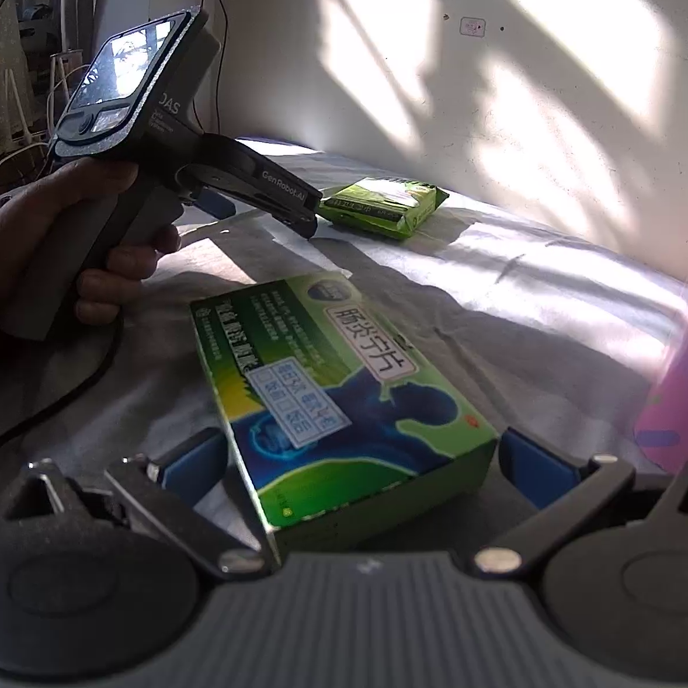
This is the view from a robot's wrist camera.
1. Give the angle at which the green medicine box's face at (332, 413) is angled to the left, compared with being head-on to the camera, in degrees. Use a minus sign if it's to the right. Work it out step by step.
Normal (right, down, forward): x=0.01, y=-0.78, z=-0.63
Result: 1
